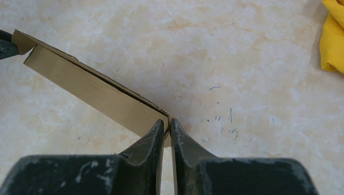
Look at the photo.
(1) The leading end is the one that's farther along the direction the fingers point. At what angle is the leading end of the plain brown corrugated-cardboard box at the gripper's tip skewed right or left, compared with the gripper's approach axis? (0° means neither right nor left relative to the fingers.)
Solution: Left by 60°
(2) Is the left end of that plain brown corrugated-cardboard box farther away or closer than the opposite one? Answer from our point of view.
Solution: Farther away
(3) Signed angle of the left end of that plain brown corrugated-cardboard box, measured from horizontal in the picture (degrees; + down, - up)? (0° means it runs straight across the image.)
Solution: -30
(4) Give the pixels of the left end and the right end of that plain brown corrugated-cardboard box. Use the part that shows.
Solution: [8, 38] and [175, 135]
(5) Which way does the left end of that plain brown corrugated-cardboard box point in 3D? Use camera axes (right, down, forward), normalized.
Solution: (-0.86, -0.45, 0.24)
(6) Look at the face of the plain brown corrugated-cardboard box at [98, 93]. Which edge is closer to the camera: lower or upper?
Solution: The lower edge
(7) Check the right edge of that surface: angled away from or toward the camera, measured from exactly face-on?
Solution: Toward the camera
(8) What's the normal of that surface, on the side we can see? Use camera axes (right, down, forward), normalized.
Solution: (-0.22, -0.10, -0.97)
